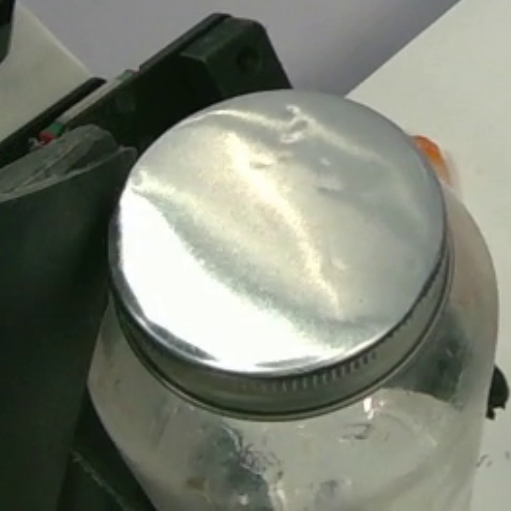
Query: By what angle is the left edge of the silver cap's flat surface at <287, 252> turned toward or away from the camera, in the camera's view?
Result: 9° away
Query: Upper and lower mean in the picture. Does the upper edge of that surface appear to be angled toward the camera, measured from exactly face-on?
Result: Nope
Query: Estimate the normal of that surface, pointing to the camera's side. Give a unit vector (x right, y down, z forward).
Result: [-0.17, -0.47, -0.87]
